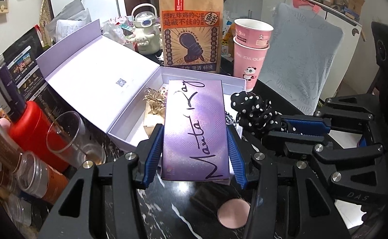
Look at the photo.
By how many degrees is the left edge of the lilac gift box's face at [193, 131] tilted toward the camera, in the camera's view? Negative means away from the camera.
2
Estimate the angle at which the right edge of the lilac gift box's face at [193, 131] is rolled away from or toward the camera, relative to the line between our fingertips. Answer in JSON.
{"direction": "away", "degrees": 1}
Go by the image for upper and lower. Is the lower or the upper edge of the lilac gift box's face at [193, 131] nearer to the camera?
The lower edge.
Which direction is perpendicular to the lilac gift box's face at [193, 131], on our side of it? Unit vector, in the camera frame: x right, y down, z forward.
(0.03, -0.37, -0.93)
